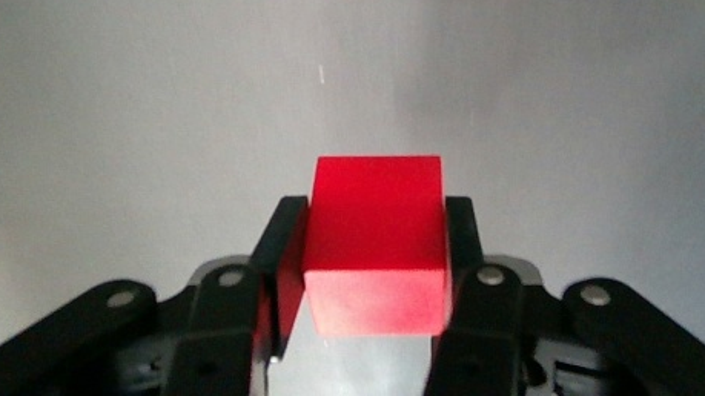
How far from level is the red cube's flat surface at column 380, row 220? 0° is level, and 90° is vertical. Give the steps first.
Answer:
Normal (right, down, forward): (-0.10, -0.55, -0.83)
Up: (-0.09, 0.80, -0.59)
Result: 87°
